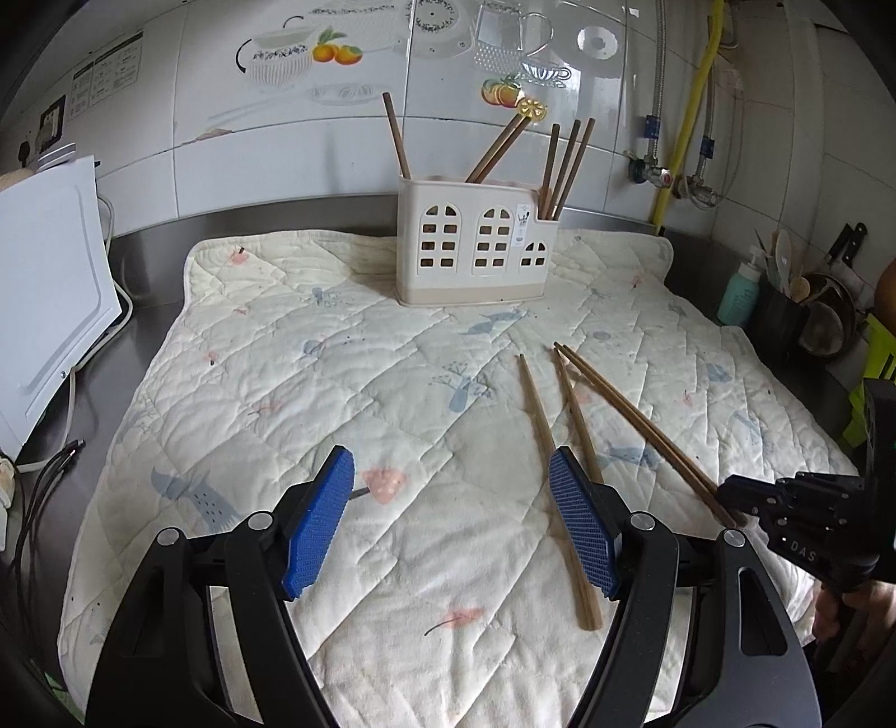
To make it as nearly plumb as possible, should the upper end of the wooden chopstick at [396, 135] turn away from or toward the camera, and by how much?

Turn it toward the camera by 8°

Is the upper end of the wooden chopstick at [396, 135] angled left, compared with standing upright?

Yes

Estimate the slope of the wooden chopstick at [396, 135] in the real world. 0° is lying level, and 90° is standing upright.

72°

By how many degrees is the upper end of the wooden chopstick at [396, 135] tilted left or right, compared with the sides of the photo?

Left by 14°

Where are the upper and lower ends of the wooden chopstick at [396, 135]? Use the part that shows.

[385, 92] and [407, 179]

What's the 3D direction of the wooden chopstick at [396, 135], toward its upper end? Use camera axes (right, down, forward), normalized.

(-0.22, -0.84, -0.50)

